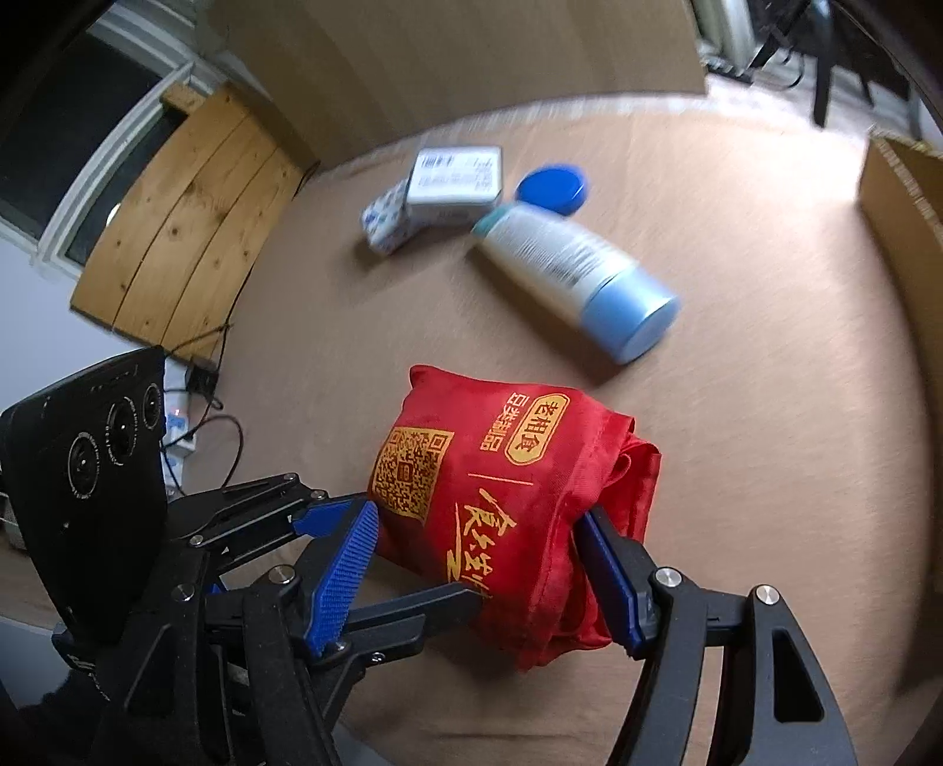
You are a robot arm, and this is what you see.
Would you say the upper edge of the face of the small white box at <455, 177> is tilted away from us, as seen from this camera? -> Yes.
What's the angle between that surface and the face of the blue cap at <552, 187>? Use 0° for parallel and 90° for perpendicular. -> 25 degrees.
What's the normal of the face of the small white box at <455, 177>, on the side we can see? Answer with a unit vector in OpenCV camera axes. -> [-0.04, -0.32, -0.95]
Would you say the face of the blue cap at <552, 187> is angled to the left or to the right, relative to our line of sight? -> Left.
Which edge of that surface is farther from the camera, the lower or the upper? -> Upper.
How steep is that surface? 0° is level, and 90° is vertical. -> 3 degrees.
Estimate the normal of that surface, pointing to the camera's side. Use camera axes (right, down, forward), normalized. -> [-0.46, -0.30, -0.84]
